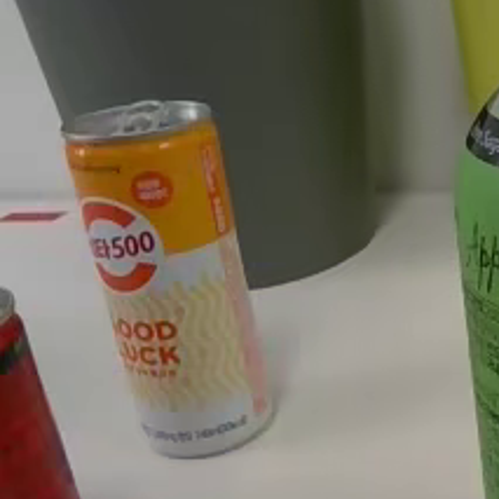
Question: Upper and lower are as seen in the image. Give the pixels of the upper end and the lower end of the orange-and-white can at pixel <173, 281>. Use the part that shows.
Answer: <131, 103> and <215, 452>

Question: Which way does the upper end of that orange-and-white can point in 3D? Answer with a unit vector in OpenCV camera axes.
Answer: x=-0.17, y=-0.92, z=-0.34

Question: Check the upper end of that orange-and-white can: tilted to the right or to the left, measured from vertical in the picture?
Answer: Left

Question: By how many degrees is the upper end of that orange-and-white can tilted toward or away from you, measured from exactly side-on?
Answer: 22 degrees toward

